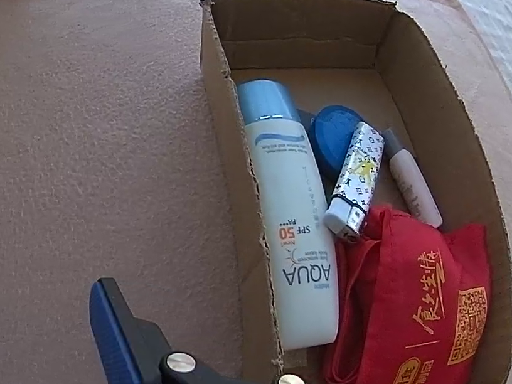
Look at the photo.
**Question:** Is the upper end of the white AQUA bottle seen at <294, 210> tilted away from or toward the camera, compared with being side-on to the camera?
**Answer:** away from the camera

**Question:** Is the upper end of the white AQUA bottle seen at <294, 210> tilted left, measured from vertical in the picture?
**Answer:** yes

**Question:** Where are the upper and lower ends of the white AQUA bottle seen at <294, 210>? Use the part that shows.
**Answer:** <260, 77> and <307, 347>

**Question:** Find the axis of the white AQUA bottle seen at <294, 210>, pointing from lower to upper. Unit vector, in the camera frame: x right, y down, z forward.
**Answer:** (-0.17, -0.91, 0.37)

